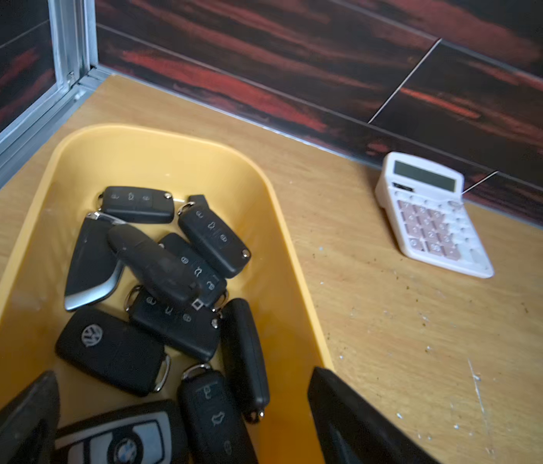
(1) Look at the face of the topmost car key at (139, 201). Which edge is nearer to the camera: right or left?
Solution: The left edge
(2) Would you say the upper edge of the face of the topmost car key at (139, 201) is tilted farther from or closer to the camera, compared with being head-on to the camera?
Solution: Farther from the camera
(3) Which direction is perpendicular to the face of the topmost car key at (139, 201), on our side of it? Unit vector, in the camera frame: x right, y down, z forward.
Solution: x=0.50, y=-0.62, z=-0.61
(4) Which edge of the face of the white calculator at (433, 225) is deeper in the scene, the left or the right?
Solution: The right edge
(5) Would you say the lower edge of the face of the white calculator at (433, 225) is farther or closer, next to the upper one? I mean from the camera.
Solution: Closer
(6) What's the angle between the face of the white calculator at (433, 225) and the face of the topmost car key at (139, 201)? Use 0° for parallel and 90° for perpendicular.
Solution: 10 degrees
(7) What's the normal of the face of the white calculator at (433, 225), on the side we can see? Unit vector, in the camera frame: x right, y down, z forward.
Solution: x=0.47, y=-0.49, z=-0.74
